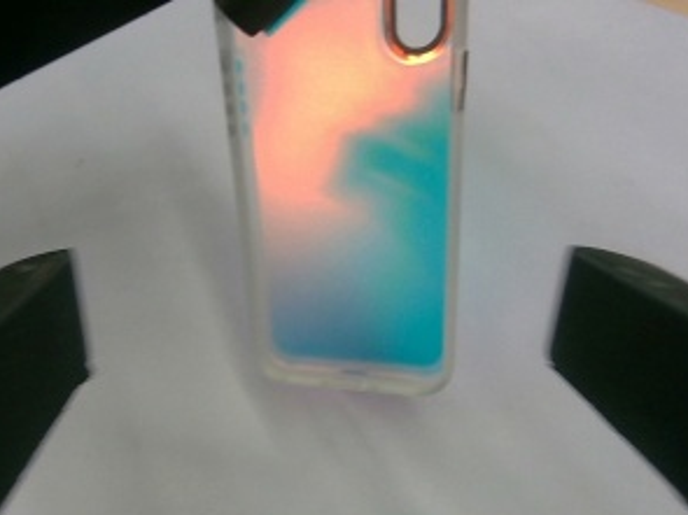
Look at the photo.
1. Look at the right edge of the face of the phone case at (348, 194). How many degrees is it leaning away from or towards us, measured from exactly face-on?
9° towards
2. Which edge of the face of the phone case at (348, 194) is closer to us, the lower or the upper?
Upper
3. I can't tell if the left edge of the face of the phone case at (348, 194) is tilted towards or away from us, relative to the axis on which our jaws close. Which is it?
Away
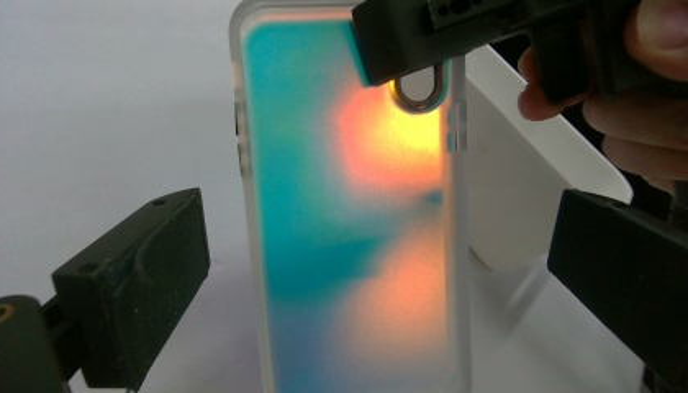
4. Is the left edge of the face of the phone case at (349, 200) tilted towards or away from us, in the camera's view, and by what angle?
8° towards
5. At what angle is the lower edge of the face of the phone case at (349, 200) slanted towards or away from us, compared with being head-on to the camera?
6° away
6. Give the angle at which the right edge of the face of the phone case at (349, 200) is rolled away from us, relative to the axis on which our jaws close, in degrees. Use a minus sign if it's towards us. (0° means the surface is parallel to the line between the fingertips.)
7
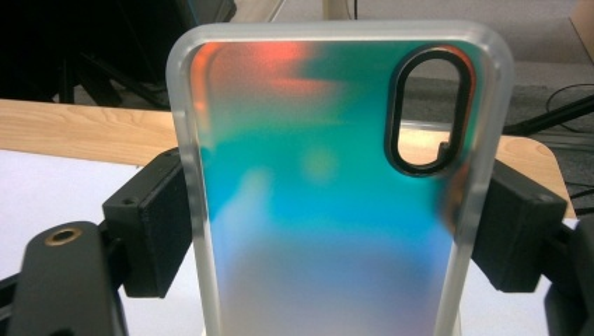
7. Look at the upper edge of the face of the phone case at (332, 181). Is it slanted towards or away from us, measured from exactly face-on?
Towards
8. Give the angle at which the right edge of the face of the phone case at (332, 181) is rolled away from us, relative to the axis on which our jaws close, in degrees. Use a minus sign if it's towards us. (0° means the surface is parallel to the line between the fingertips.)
-4
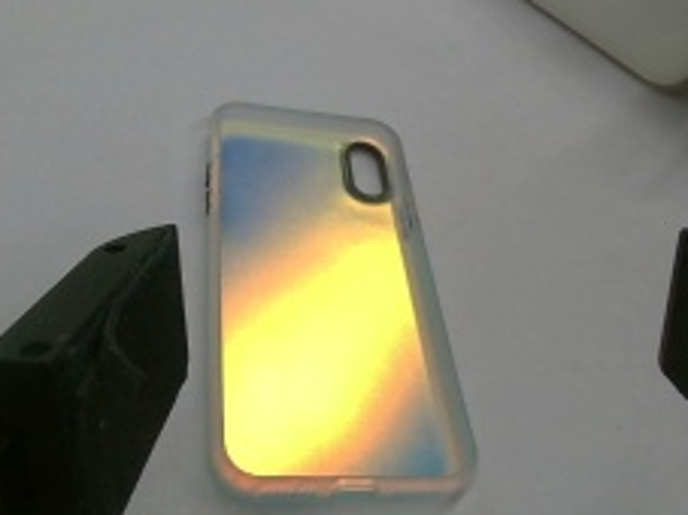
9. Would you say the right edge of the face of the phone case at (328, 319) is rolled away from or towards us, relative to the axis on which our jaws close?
Away
